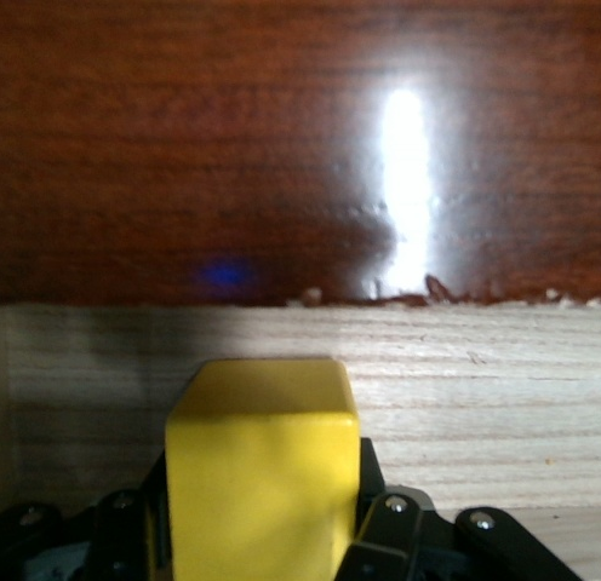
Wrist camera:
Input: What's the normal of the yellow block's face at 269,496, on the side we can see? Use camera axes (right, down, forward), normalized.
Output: x=0.03, y=0.06, z=-1.00
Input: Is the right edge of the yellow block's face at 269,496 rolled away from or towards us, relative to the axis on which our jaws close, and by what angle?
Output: 2 degrees away
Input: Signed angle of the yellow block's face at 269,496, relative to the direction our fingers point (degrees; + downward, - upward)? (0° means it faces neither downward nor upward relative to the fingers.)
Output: -3
